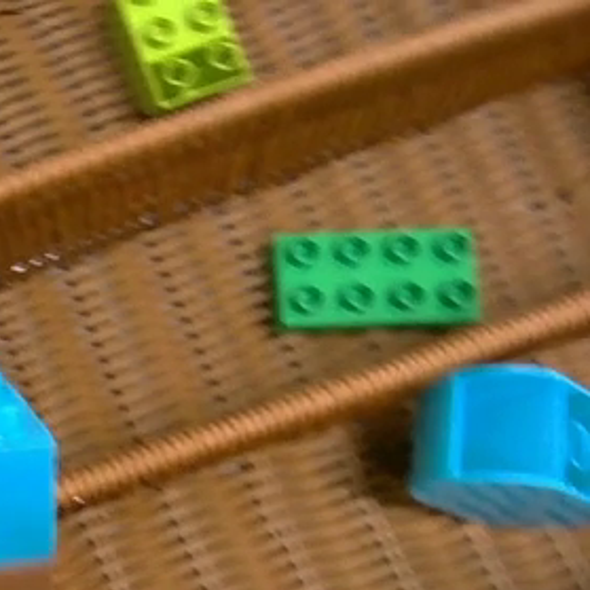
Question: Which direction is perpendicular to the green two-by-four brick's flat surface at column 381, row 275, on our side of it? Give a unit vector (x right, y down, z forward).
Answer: x=0.33, y=-0.35, z=-0.87

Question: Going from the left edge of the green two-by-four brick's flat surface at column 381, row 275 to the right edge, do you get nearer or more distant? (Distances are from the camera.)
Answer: more distant

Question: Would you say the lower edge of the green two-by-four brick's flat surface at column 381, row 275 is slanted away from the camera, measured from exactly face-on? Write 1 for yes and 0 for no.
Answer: 0

